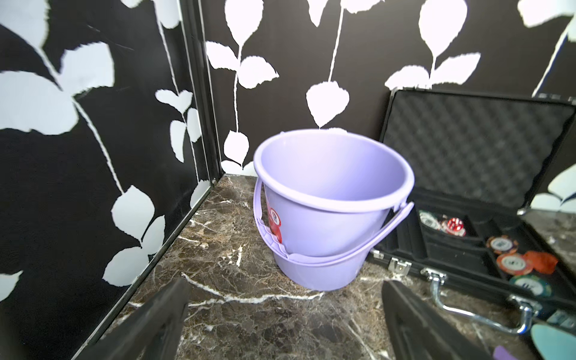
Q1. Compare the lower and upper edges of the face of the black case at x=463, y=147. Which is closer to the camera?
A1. The upper edge.

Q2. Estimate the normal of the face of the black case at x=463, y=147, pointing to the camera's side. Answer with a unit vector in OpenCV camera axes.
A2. x=-0.35, y=0.32, z=-0.88

